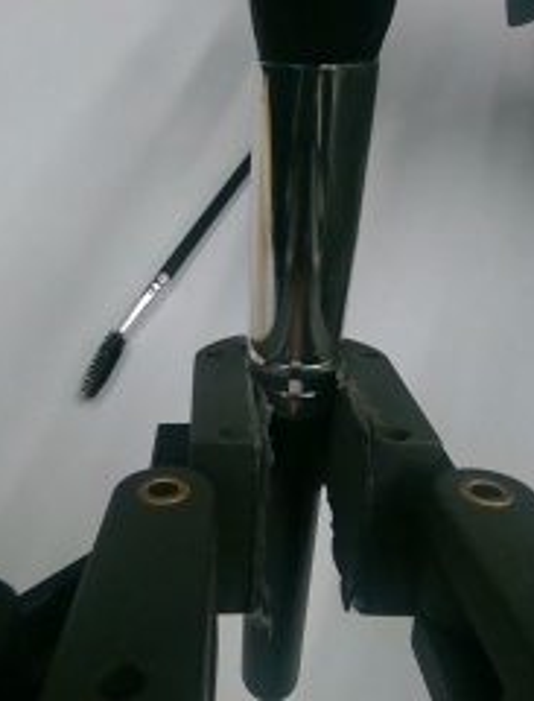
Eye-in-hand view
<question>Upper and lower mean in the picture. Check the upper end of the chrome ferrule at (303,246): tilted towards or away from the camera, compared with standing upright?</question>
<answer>away</answer>
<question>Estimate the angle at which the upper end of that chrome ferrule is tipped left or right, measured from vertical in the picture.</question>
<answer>right by 4°</answer>
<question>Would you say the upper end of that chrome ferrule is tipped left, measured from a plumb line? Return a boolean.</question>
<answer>true</answer>
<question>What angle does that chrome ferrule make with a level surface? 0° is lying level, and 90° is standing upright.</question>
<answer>56°</answer>
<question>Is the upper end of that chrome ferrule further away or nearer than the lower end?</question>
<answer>nearer</answer>
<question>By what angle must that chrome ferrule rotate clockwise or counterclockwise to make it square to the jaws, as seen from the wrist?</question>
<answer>turn it counterclockwise by 1°</answer>
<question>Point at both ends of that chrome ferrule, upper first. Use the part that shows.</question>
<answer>(316,61) and (290,416)</answer>
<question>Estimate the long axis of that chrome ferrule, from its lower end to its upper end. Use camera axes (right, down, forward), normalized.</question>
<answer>x=0.05, y=-0.89, z=-0.45</answer>
